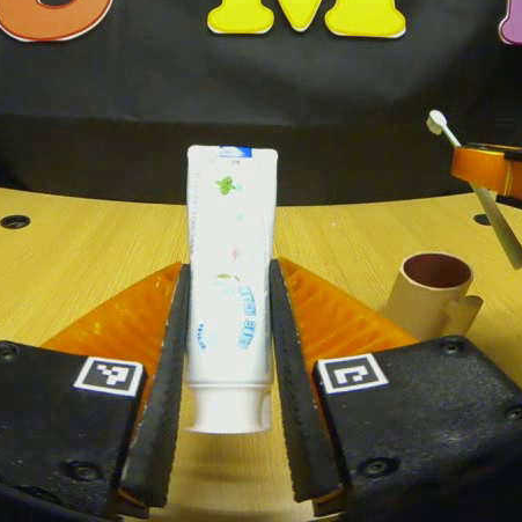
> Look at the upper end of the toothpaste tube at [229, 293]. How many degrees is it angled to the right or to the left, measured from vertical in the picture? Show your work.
Ends: upper [231, 146]; lower [227, 434]
Result: 1° to the right
